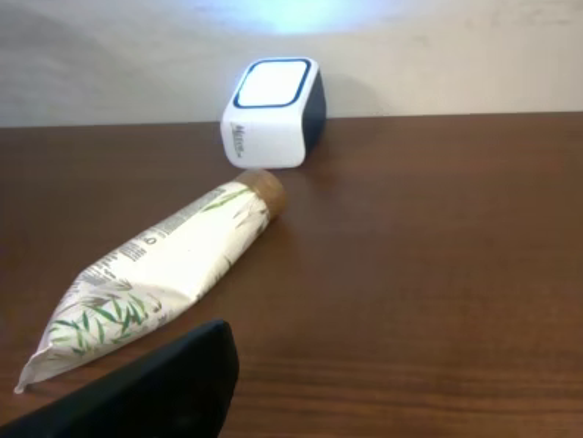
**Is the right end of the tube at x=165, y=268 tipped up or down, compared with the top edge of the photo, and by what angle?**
Up by 38 degrees

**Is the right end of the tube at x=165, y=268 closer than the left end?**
No

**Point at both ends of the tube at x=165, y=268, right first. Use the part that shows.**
x=278, y=181 and x=10, y=387

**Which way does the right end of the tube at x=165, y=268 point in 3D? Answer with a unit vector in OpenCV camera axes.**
x=0.59, y=-0.56, z=0.58

